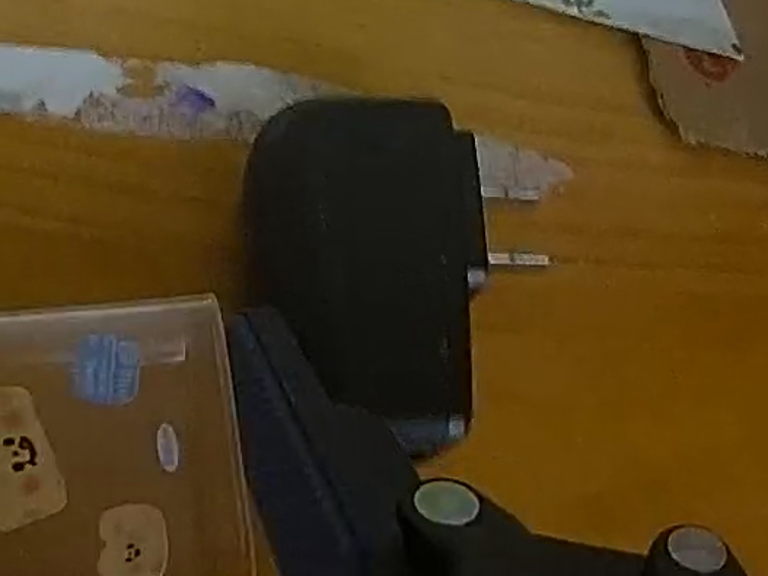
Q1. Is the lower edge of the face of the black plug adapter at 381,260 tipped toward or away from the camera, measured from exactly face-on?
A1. toward the camera

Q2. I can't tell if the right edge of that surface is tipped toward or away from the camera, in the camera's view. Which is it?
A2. away from the camera

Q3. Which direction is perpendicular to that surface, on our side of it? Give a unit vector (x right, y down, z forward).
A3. [0.21, -0.37, -0.90]

